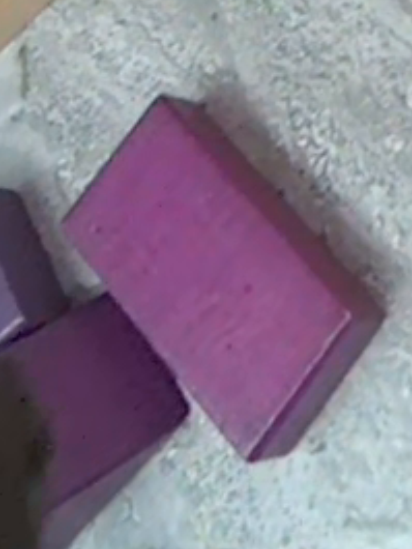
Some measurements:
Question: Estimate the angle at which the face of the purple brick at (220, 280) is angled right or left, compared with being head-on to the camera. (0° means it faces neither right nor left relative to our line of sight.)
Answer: left by 30 deg

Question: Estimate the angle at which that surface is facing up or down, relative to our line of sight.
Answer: up by 4 deg

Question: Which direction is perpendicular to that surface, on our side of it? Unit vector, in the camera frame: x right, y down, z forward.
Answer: (-0.51, -0.06, -0.86)

